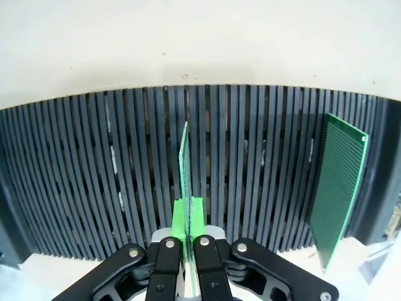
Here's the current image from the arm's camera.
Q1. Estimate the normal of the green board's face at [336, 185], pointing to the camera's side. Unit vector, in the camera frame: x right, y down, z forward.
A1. x=-0.98, y=-0.04, z=0.18

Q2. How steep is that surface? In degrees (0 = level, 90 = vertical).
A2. 75 degrees

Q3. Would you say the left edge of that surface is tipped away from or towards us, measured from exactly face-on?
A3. away from us

